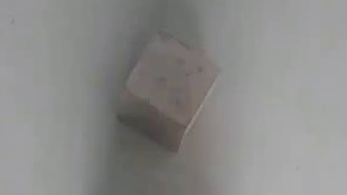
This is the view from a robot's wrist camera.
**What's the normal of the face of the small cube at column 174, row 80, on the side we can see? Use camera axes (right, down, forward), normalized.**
(0.13, -0.42, -0.90)

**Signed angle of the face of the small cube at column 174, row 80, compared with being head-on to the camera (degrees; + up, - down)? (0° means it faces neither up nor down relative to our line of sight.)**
27

